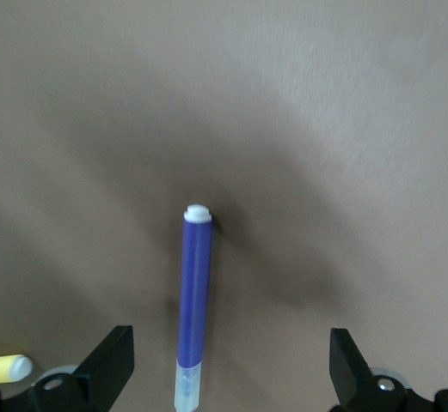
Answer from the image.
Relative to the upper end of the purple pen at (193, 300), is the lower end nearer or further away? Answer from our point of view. Further away
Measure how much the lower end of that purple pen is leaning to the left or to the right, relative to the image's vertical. Left by 4 degrees
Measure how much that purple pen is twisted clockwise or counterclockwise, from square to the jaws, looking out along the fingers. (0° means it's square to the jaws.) CW by 7 degrees
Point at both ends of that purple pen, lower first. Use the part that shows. (186, 411) and (199, 204)
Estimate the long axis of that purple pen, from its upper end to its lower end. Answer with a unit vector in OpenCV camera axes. x=-0.08, y=0.97, z=0.24
